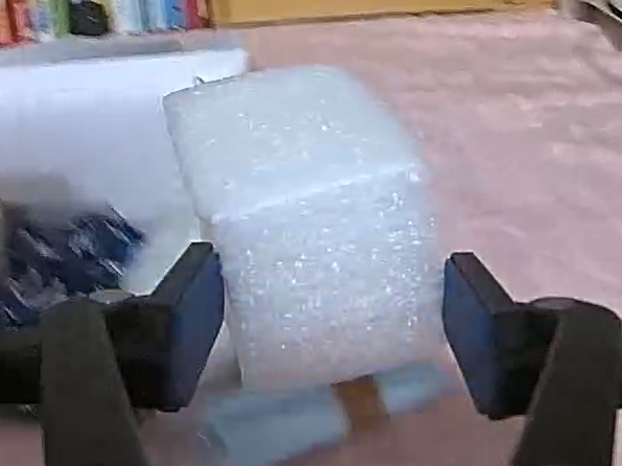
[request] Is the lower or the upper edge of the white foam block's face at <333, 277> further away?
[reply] The lower edge
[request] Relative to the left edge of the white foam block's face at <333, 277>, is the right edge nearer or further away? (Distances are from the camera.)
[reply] Further away
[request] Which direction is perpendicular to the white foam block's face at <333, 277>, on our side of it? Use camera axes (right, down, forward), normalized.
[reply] (0.20, 0.39, -0.90)
